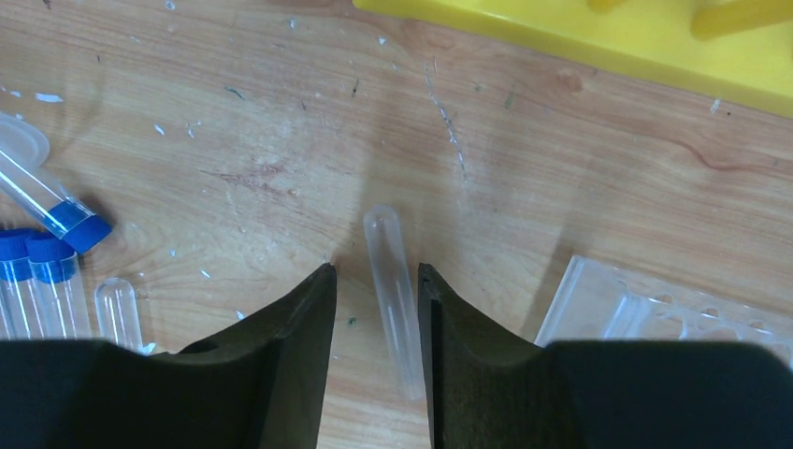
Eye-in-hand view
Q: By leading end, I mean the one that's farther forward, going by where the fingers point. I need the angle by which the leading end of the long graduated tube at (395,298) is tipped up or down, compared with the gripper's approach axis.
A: 56° up
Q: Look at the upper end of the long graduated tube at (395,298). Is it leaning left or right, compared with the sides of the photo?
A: left
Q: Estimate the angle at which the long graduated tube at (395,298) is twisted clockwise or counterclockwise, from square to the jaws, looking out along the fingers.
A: 12° counterclockwise
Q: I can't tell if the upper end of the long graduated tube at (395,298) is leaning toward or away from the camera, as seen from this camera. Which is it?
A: toward the camera
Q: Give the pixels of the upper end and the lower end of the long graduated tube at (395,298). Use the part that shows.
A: (377,205) and (415,399)
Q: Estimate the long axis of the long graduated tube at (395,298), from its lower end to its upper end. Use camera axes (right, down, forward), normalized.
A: x=-0.18, y=-0.95, z=-0.27
